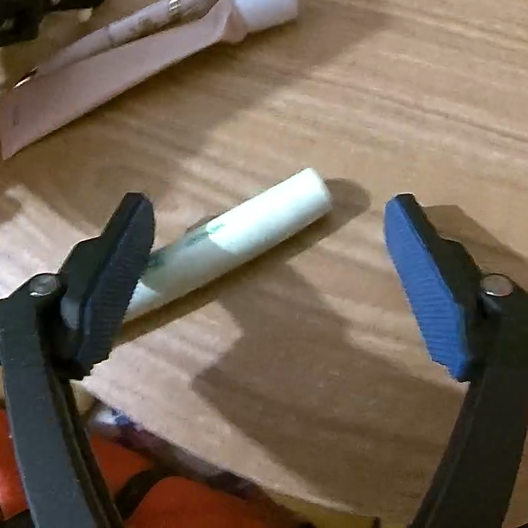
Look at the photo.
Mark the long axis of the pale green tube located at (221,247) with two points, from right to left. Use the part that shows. (325,181) and (115,307)
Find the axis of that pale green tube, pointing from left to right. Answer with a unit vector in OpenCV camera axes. x=0.84, y=-0.54, z=0.00
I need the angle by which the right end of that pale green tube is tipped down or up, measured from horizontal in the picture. up by 31°
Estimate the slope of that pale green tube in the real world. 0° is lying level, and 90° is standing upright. 2°
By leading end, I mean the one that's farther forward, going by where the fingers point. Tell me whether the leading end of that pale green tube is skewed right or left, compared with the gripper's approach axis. right
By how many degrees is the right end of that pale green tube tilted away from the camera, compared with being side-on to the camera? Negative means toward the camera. -4
